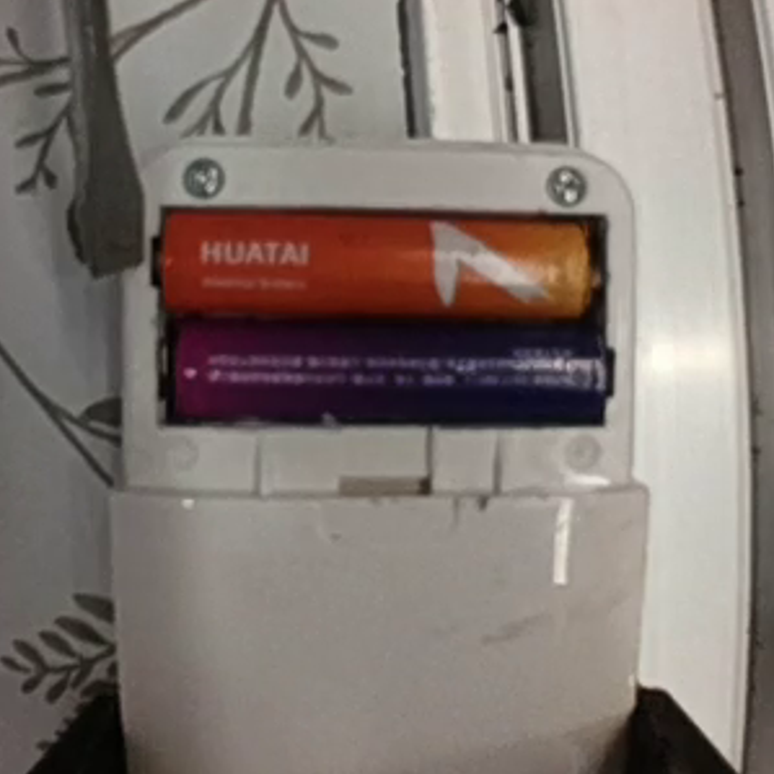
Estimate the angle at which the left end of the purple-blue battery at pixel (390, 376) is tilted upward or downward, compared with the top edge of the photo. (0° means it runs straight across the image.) 0 degrees.
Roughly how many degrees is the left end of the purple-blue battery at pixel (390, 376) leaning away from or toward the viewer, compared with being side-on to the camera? Toward by 6 degrees.
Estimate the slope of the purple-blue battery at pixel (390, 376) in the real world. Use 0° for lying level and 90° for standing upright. 2 degrees.
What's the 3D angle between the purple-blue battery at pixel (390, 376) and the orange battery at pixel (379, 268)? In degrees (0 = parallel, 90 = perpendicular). 2 degrees.
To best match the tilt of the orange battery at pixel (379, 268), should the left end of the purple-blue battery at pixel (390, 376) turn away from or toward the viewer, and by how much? Turn it toward the viewer by 1 degree.
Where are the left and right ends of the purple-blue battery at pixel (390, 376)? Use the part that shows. (171, 374) and (609, 374)
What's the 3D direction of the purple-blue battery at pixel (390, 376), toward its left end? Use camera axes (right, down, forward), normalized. [-1.00, 0.00, -0.09]
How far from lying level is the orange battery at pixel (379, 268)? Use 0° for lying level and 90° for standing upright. 0 degrees.
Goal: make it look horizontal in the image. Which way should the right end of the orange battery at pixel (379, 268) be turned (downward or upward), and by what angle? Turn it up by 1 degree.
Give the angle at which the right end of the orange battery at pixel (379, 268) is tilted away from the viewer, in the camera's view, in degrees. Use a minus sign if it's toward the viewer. 6
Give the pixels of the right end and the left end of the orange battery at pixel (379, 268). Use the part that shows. (597, 274) and (161, 262)
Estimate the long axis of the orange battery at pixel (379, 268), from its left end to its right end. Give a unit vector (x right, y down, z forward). [0.99, 0.01, 0.11]
